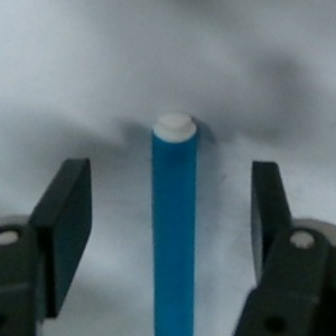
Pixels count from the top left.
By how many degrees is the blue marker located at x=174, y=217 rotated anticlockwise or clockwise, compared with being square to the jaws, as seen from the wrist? Clockwise by 2 deg.
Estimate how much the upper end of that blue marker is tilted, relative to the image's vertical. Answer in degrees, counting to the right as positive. 0
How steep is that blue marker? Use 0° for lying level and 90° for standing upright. 0 deg.
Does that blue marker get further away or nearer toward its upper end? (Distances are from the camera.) Nearer.
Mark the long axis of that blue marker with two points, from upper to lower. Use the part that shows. x=174, y=114 and x=173, y=335
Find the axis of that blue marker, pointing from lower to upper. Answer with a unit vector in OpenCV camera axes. (-0.01, -0.87, -0.49)
